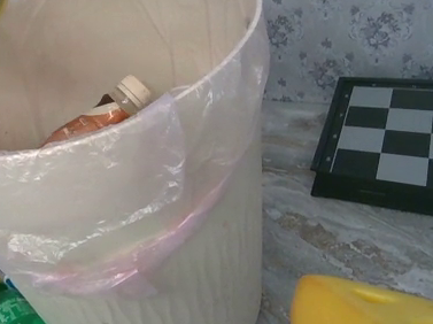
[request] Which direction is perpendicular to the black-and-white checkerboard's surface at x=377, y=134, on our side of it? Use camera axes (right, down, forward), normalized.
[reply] x=-0.12, y=-0.73, z=-0.68
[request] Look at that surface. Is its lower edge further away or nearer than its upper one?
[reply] nearer
